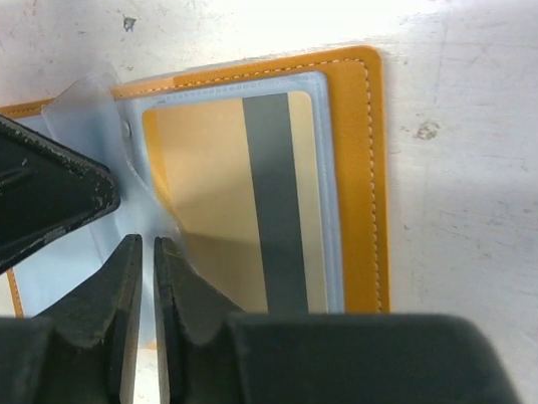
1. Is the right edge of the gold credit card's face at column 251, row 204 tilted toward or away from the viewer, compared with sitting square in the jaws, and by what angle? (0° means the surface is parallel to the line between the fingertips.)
toward the viewer by 27°
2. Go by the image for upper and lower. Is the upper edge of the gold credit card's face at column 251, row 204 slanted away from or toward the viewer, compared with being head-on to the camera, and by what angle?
toward the viewer by 17°
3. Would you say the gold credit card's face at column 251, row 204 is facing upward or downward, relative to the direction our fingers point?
upward
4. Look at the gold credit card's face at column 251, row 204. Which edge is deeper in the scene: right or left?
the left edge
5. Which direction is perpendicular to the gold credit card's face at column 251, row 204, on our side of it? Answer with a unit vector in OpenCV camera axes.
x=-0.23, y=0.27, z=-0.93
